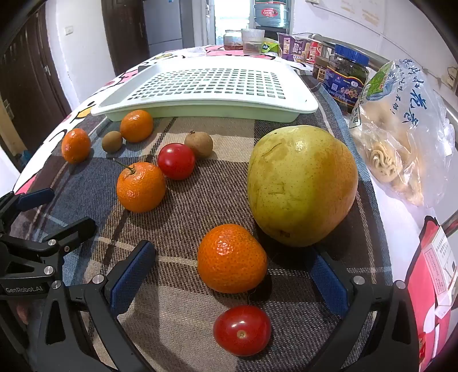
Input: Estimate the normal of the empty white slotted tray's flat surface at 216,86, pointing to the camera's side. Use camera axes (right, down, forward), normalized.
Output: x=0.00, y=-0.62, z=-0.78
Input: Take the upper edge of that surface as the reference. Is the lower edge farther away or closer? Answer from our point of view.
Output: closer
